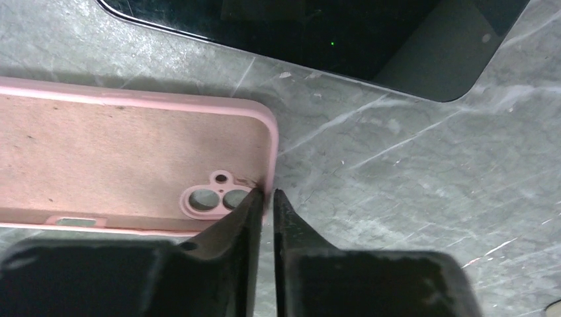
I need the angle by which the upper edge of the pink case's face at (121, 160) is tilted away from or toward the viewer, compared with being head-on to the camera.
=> 38 degrees toward
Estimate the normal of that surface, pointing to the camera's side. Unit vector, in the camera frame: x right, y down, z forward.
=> x=0.06, y=0.57, z=-0.82
